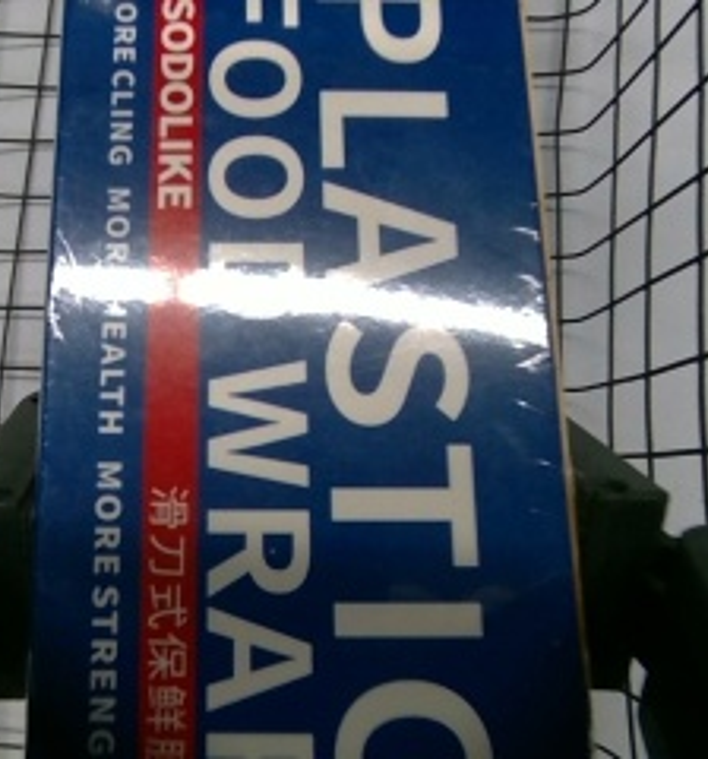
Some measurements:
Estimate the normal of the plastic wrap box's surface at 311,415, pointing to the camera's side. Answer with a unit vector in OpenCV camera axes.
(0.18, -0.17, -0.97)

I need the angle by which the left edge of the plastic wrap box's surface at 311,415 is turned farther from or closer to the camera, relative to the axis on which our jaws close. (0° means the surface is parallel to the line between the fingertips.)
1 degree farther

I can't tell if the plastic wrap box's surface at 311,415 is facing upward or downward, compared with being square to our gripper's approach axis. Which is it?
up

